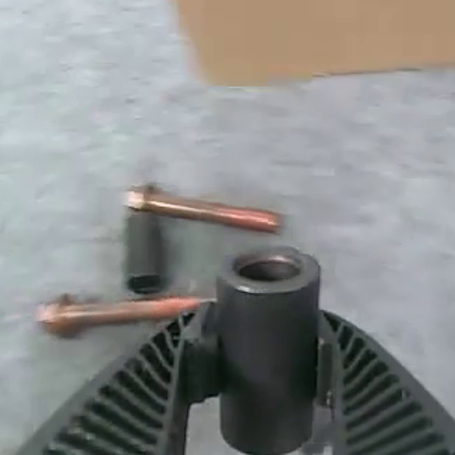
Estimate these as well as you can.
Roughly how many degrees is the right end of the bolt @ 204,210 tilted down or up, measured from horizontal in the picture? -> Down by 11 degrees.
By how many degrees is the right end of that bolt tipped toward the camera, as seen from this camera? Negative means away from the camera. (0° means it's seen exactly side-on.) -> 22
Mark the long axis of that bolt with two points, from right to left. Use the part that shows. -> 279,225 and 126,196
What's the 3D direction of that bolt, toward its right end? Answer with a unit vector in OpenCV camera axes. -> [0.92, 0.18, -0.34]
